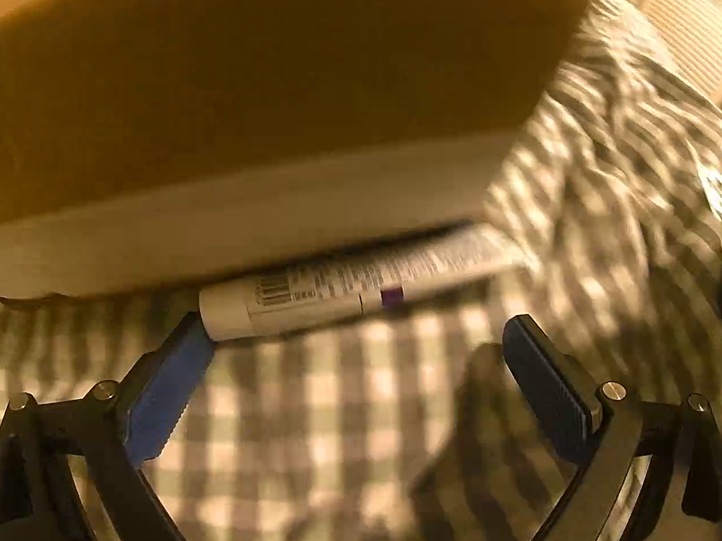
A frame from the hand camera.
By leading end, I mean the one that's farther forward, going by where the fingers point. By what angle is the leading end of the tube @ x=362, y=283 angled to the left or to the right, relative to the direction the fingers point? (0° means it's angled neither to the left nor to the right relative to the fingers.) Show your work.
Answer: Ends: right x=522, y=237; left x=200, y=318
Axis, left to right (right, down, forward): [0.94, -0.23, 0.24]
Fingers: [-0.02, -0.41, 0.91]
Result: Right by 73°
